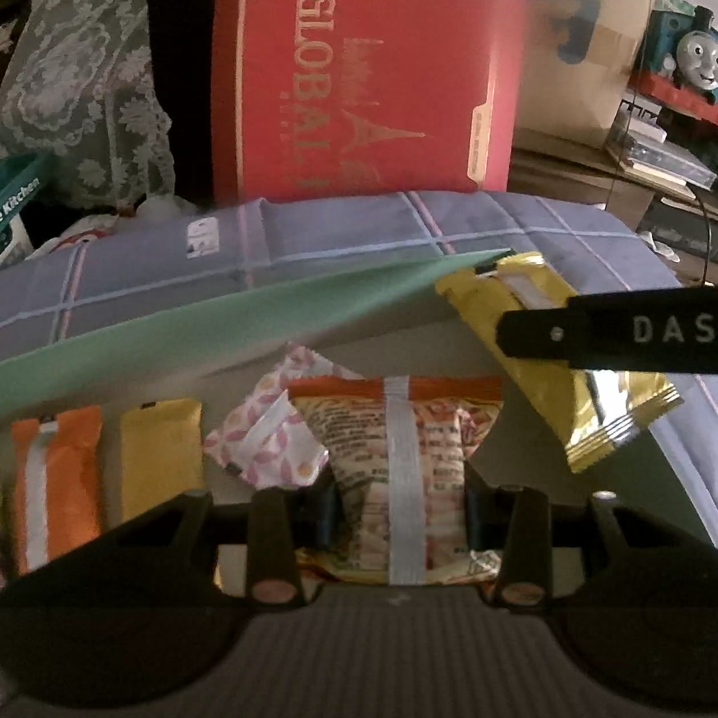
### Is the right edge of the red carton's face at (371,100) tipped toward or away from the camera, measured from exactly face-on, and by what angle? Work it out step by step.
Normal (right, down, forward): (0.09, 0.54, -0.84)
Result: 6° away from the camera

